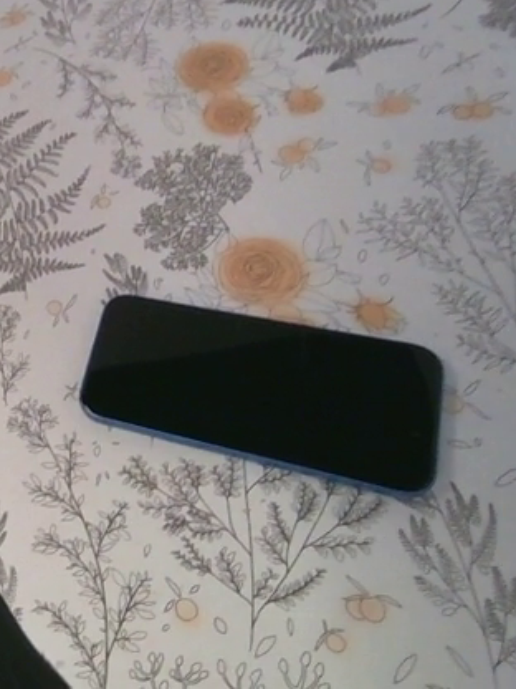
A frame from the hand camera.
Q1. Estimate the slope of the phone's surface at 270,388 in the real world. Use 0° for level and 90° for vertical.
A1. 2°

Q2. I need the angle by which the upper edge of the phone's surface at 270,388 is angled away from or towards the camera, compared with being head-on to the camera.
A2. 23° away

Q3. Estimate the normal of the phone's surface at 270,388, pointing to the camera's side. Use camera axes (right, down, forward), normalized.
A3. [0.11, -0.44, -0.89]

